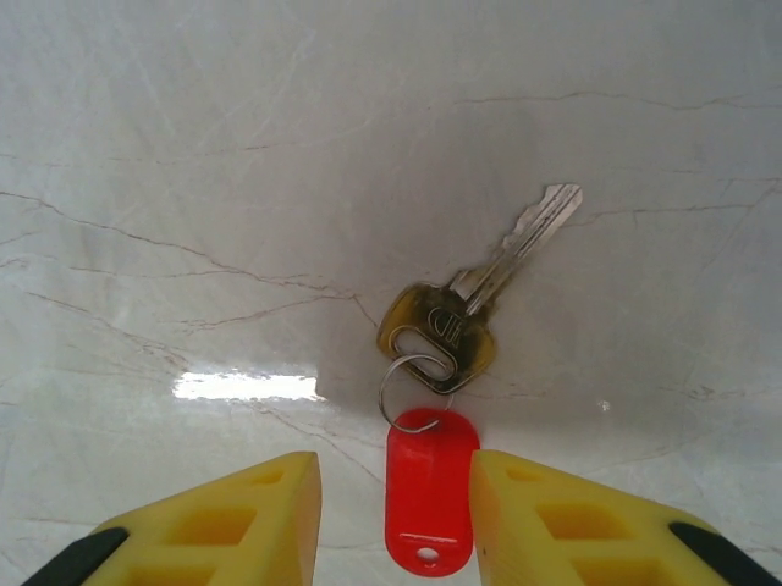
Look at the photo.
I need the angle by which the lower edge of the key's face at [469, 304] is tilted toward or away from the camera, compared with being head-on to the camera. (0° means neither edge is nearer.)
16° away.

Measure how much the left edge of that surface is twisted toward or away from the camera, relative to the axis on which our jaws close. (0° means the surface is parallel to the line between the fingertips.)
8° away.

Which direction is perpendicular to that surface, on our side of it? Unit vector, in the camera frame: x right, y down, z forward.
x=-0.14, y=0.25, z=-0.96

